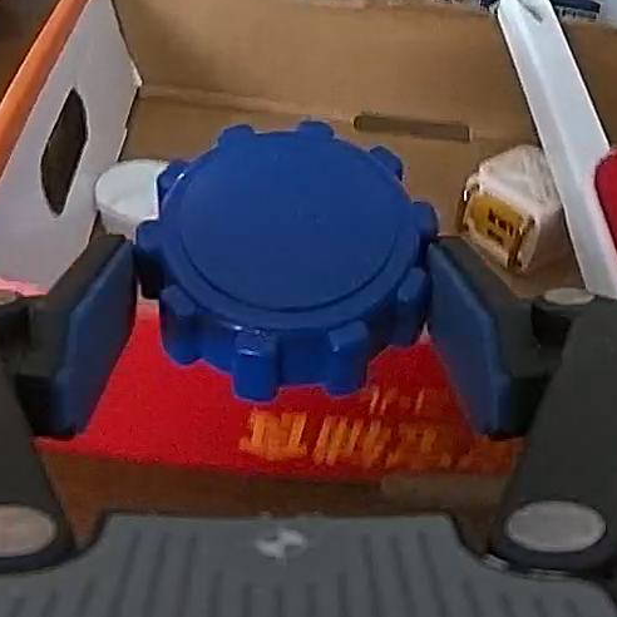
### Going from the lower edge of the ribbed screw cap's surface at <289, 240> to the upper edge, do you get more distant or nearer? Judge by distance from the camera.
more distant

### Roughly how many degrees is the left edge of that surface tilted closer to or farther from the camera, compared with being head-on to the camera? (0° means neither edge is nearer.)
5° farther from the camera

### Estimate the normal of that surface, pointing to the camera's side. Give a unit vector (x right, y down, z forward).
[-0.05, -0.60, -0.80]

